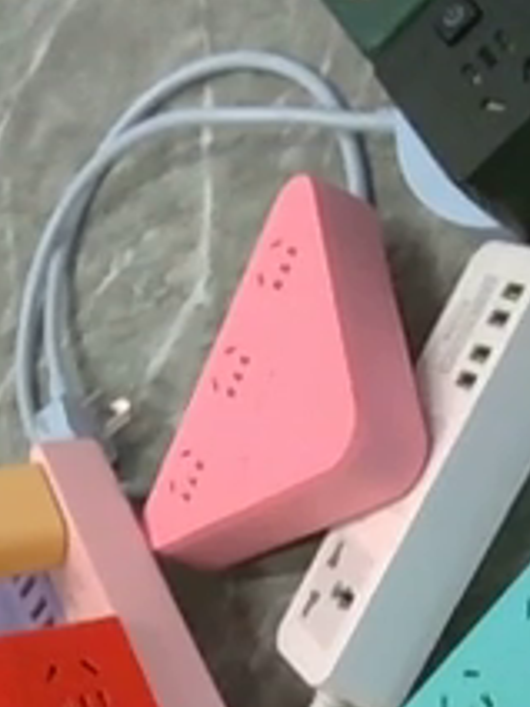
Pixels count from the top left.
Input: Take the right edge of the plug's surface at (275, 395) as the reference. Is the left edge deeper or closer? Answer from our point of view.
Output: deeper
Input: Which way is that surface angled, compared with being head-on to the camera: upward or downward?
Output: up
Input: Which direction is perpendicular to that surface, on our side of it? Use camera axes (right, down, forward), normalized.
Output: [-0.81, -0.35, -0.47]
